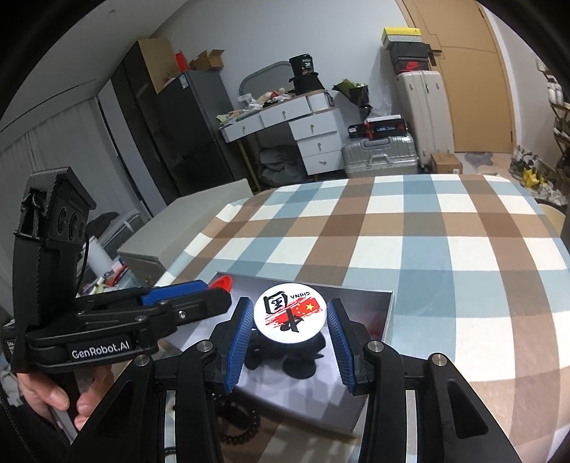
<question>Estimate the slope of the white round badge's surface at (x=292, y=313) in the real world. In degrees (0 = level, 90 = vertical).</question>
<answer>18°</answer>
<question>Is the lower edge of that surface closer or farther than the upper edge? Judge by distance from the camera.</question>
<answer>closer</answer>
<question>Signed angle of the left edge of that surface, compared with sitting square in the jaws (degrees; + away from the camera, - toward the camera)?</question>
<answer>4</answer>
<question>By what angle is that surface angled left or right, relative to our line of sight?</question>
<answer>left by 4°</answer>
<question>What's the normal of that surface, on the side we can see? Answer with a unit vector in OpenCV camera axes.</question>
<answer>[-0.09, -0.73, -0.67]</answer>
